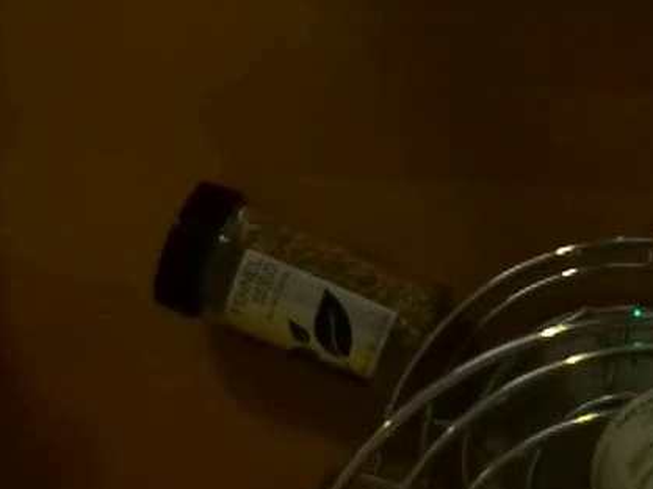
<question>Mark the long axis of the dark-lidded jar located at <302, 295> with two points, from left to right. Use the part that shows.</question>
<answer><168, 236> and <427, 351></answer>
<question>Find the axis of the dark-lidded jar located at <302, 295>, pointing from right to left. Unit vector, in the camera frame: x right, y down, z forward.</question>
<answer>(-0.91, -0.40, 0.11)</answer>
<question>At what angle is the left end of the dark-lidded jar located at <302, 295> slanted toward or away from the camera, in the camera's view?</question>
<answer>away from the camera by 7 degrees</answer>
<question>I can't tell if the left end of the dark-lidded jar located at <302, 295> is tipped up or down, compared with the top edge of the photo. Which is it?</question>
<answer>up</answer>
